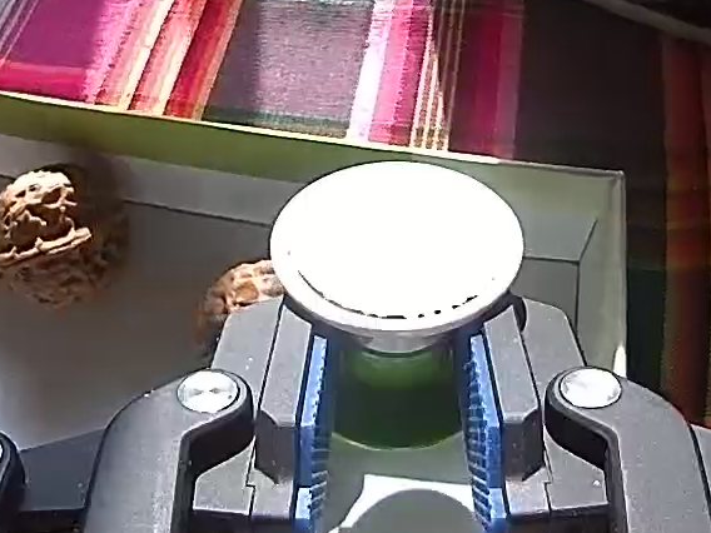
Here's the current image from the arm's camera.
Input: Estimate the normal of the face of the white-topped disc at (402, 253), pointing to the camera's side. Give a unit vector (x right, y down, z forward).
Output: [-0.04, -0.68, -0.74]
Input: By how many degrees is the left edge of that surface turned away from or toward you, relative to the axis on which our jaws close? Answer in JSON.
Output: {"direction": "away", "degrees": 1}
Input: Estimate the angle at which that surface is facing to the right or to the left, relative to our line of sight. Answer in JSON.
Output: {"direction": "none", "degrees": 0}
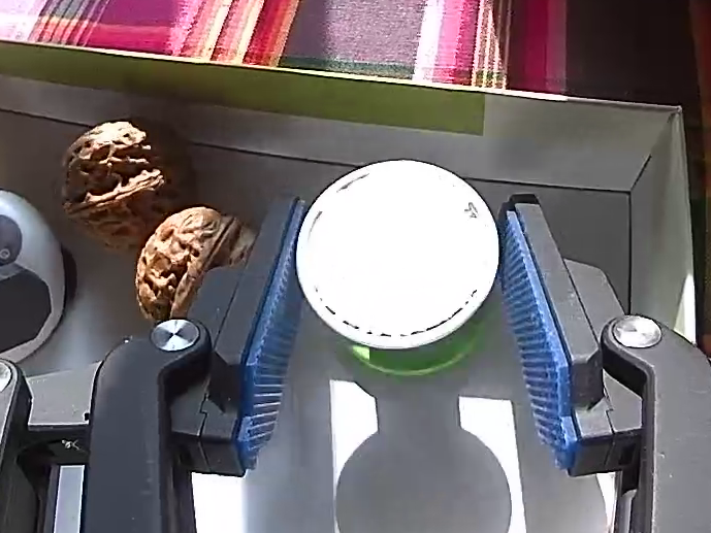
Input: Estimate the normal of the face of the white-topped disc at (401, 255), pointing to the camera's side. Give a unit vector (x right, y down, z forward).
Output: [-0.14, -0.28, -0.95]
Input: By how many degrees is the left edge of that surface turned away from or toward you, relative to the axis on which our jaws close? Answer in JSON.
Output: {"direction": "away", "degrees": 5}
